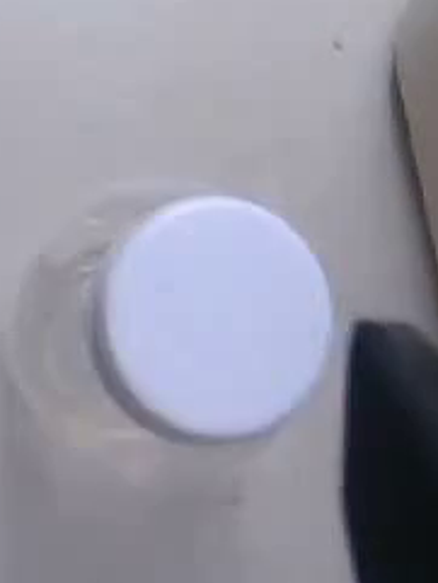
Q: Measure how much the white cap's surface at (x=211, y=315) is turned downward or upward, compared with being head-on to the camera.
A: 8 degrees up
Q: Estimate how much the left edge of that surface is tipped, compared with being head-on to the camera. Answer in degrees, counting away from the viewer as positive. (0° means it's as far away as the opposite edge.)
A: -11
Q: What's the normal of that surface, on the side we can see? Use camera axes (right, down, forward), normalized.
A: x=0.19, y=-0.15, z=-0.97
